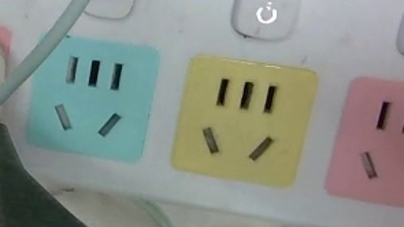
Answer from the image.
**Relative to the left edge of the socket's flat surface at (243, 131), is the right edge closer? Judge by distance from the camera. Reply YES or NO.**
NO

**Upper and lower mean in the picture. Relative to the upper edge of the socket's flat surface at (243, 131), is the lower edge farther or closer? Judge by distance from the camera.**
Farther

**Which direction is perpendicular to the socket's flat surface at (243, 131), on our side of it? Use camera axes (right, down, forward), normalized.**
x=0.26, y=0.23, z=-0.94

